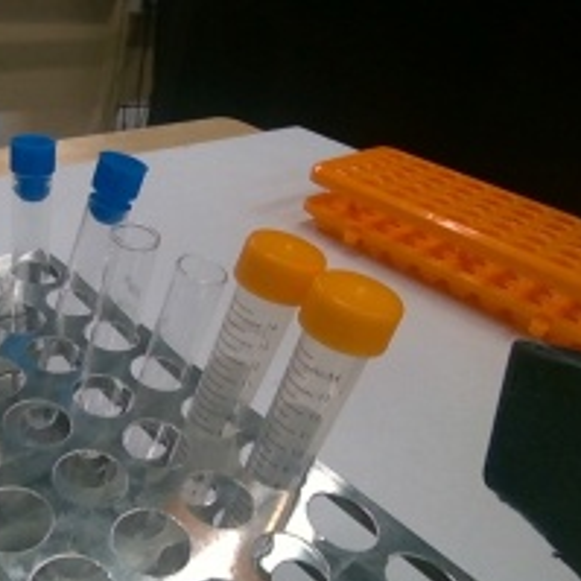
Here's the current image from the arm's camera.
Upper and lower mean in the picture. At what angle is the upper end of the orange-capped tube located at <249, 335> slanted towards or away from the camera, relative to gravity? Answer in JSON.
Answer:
{"direction": "towards", "degrees": 1}
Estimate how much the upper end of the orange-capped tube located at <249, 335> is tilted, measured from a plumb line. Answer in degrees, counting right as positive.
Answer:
5
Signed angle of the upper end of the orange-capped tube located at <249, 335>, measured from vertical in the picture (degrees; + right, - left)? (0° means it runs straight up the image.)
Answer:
24
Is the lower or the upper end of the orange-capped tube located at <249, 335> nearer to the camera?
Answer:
The upper end
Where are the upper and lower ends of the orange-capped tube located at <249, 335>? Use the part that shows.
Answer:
<293, 235> and <206, 432>
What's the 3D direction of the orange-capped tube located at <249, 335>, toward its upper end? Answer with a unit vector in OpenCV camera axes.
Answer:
[0.36, -0.81, -0.46]
